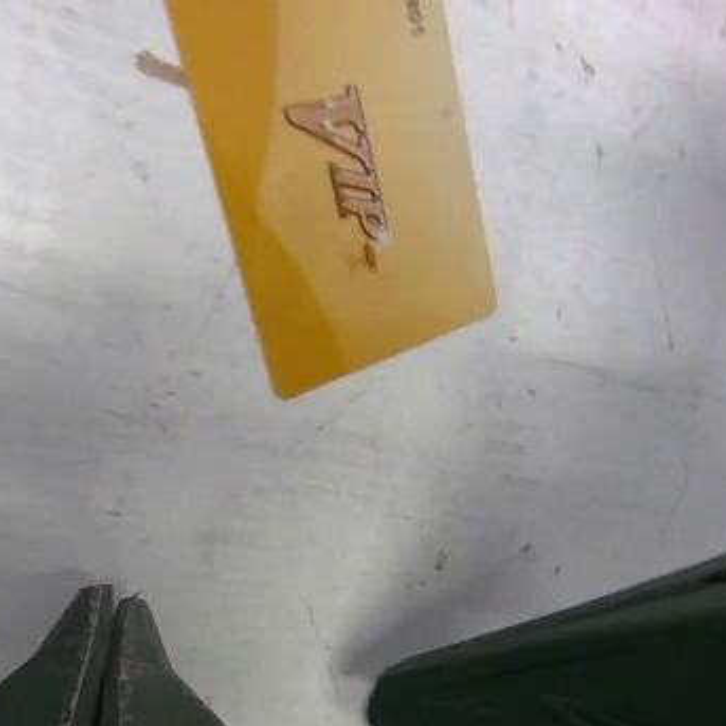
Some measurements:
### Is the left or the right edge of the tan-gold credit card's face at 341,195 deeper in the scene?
right

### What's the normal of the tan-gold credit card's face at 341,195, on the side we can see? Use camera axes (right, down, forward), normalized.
(0.54, 0.06, -0.84)

